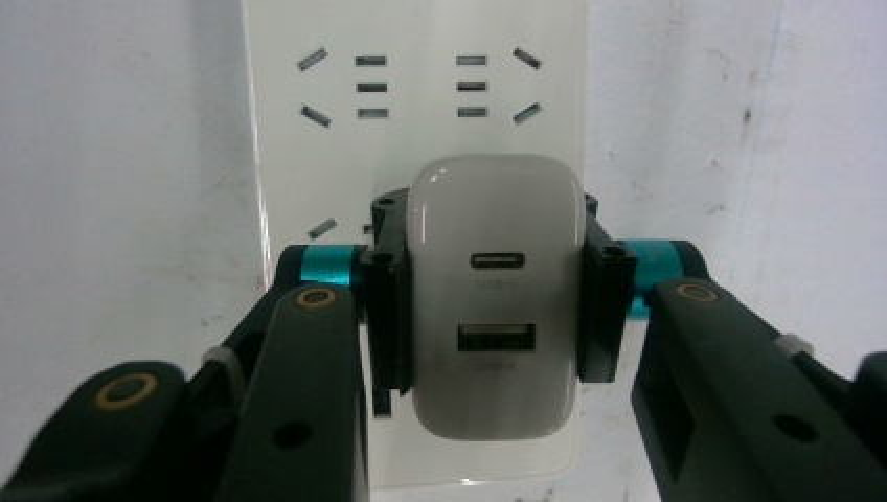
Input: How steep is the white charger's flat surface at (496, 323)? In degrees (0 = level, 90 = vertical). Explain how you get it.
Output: Normal (right, down, forward): x=0.00, y=0.16, z=-0.99
Up: x=0.08, y=0.14, z=-0.99
Result: 4°
